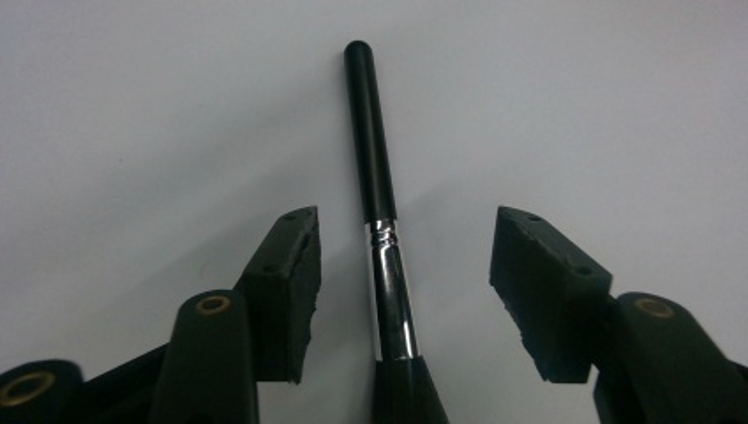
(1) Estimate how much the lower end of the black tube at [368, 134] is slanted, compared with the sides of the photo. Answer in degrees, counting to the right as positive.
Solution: 8
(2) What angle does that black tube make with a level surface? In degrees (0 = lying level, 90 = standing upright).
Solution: 0 degrees
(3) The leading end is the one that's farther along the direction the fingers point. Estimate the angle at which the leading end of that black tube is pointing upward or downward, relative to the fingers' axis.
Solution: 59 degrees up
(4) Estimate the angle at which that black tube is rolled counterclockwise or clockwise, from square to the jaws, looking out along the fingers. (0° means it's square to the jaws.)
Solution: 9 degrees CCW
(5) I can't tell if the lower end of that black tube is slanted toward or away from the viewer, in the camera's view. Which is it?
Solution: toward
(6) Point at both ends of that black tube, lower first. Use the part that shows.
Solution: [380, 220] and [354, 41]
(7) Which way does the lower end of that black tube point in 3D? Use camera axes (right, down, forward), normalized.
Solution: [0.14, 0.96, -0.23]
